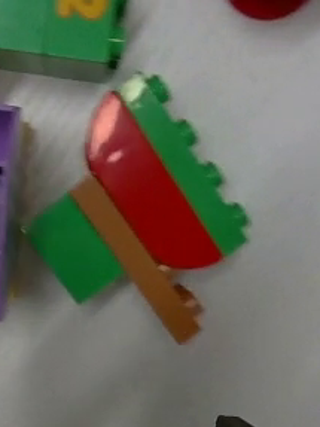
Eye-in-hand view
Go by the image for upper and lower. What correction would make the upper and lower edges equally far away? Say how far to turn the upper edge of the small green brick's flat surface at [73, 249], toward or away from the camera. turn it 5° away from the camera
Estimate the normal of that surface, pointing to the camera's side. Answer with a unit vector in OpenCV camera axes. [0.15, 0.03, -0.99]
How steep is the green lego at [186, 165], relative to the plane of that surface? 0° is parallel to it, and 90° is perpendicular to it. 1°
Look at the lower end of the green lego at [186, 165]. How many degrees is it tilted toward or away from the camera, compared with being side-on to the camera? 3° away from the camera
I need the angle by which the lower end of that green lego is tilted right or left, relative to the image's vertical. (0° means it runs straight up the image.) 32° right
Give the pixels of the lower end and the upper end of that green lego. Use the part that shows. [238, 248] and [131, 78]
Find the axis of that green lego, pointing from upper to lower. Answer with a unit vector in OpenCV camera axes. [0.56, 0.83, 0.10]
